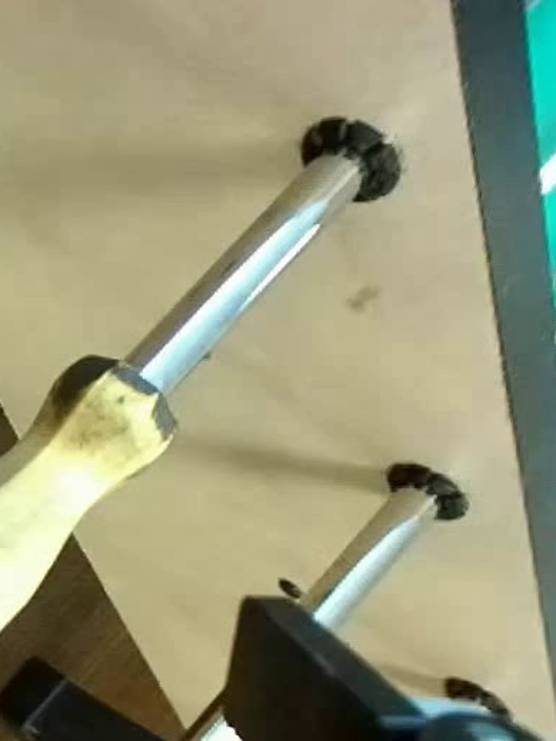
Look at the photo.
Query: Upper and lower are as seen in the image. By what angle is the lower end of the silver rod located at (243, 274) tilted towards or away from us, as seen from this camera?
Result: Towards us by 42 deg.
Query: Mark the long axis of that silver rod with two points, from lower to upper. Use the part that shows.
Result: (145, 378) and (352, 158)
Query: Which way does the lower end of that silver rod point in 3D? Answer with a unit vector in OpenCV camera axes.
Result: [-0.49, 0.61, -0.62]
